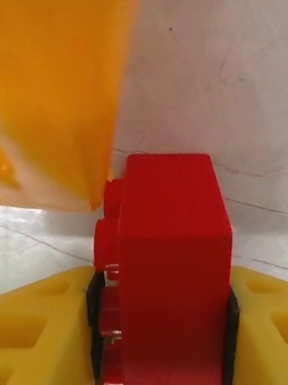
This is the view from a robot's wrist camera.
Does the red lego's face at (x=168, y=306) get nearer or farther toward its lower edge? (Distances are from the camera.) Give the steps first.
Normal (right, down, forward): x=0.00, y=0.48, z=-0.88
Result: farther
